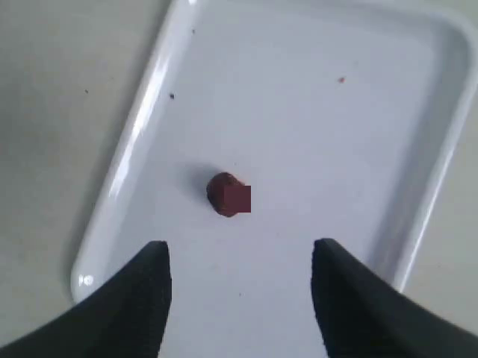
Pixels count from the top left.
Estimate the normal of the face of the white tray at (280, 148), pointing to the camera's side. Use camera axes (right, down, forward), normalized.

[-0.27, -0.04, -0.96]

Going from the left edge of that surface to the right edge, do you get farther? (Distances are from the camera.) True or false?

False.

